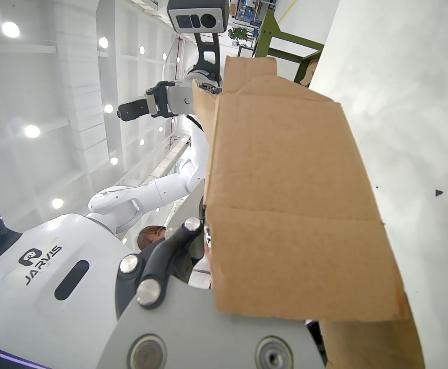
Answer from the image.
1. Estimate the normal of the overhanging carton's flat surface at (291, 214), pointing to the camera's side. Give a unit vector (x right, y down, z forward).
(-0.01, -0.46, -0.89)
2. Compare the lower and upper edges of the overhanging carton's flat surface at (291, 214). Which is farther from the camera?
upper
